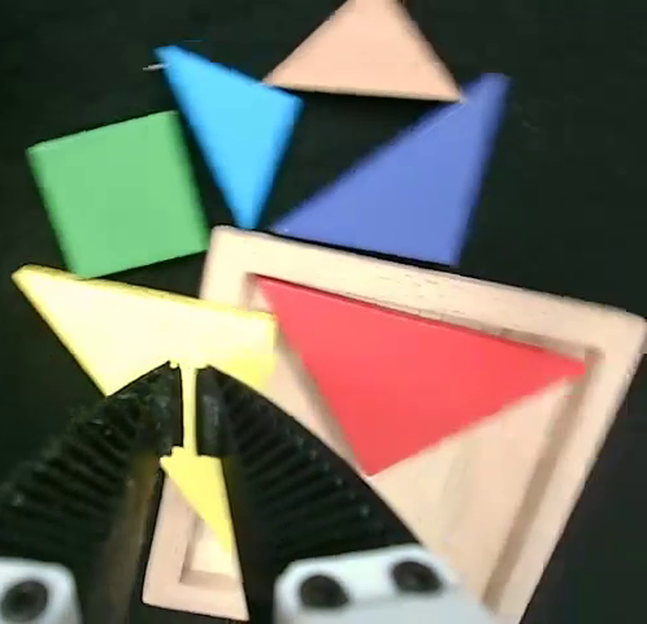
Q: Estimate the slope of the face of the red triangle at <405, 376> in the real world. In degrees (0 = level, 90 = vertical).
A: 4 deg
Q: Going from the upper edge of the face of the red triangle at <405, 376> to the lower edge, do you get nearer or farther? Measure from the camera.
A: farther
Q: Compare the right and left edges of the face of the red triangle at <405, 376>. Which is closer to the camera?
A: left
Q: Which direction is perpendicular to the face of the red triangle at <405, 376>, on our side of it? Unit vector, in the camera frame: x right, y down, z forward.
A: x=0.15, y=0.34, z=-0.93
